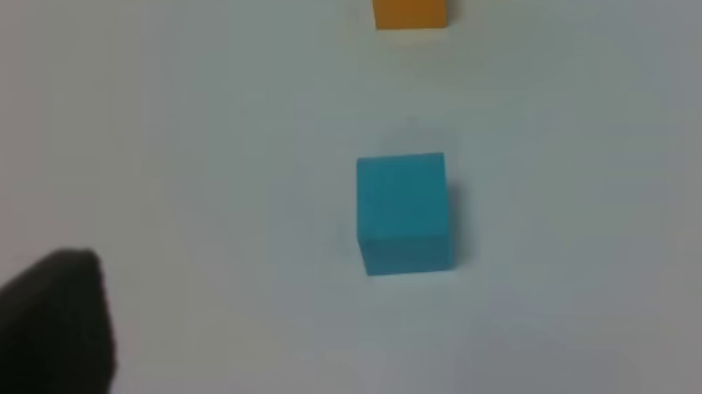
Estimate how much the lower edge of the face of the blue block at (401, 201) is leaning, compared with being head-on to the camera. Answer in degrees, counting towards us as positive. 26
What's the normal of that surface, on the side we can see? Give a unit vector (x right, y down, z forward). (-0.10, -0.44, -0.89)
